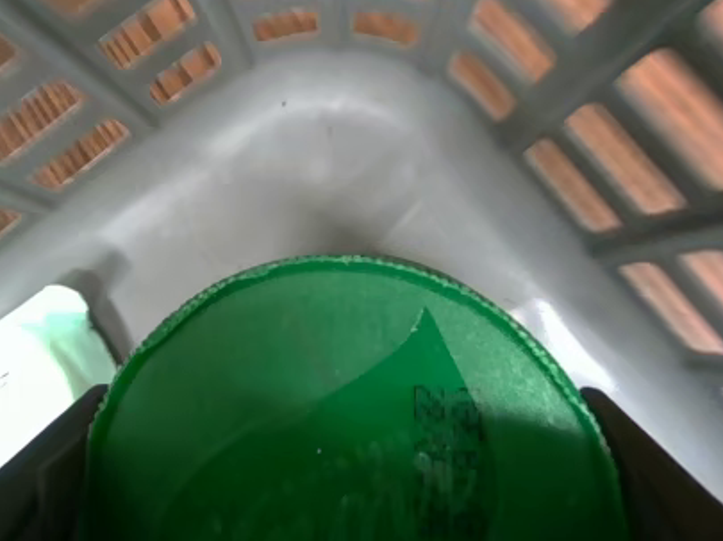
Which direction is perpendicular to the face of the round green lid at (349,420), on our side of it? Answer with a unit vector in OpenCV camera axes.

(0.01, -0.17, -0.99)

